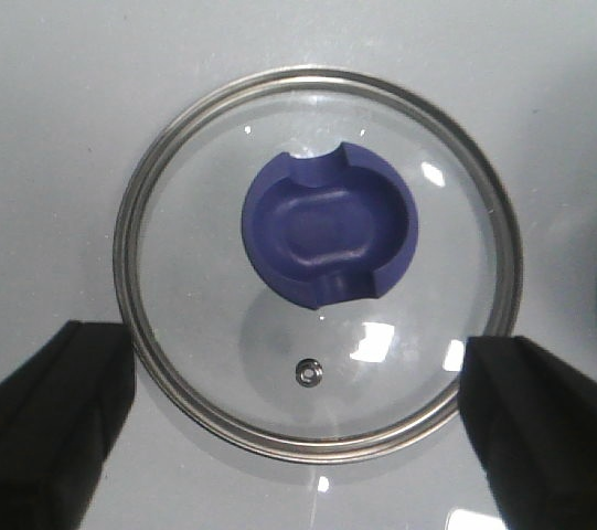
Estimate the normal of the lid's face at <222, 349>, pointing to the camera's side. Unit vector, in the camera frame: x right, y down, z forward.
[0.02, -0.18, -0.98]
